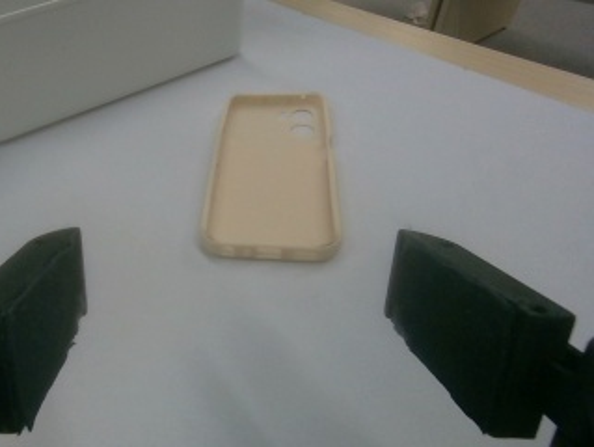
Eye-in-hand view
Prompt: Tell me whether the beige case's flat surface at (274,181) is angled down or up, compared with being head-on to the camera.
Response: up

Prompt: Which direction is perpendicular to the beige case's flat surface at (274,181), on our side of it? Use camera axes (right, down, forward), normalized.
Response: x=0.07, y=-0.68, z=-0.73

